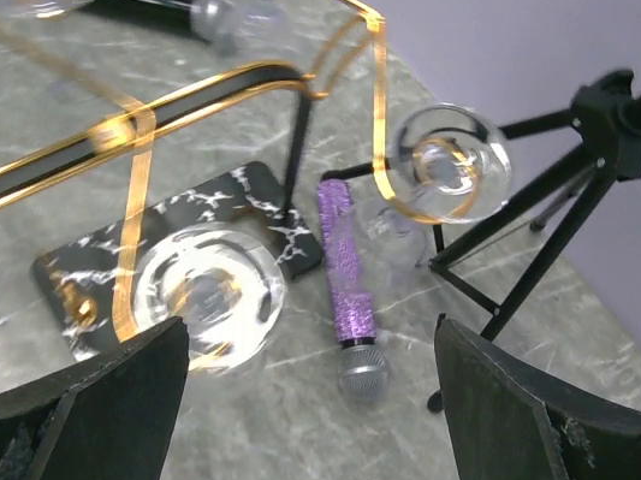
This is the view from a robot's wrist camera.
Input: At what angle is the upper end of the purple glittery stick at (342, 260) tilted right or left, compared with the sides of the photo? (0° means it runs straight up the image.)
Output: left by 11°
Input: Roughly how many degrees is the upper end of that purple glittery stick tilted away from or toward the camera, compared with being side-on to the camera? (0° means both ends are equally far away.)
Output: away by 22°
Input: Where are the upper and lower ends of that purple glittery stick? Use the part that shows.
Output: (326, 181) and (357, 340)
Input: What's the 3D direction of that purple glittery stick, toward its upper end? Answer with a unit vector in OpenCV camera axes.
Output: x=-0.16, y=-0.90, z=0.41
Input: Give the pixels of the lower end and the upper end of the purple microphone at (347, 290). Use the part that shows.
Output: (369, 402) and (326, 180)
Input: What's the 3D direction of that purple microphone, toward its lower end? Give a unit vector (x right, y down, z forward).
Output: x=0.16, y=0.89, z=-0.43
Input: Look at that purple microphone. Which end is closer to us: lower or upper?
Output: lower
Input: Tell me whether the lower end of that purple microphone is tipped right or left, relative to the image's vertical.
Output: right
